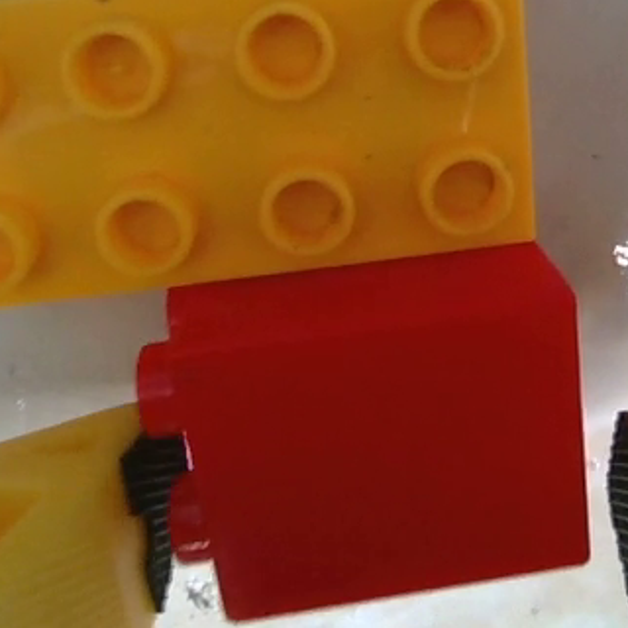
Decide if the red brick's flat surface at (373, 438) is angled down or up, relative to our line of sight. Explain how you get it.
Normal (right, down, forward): [0.00, 0.42, -0.91]
Result: down
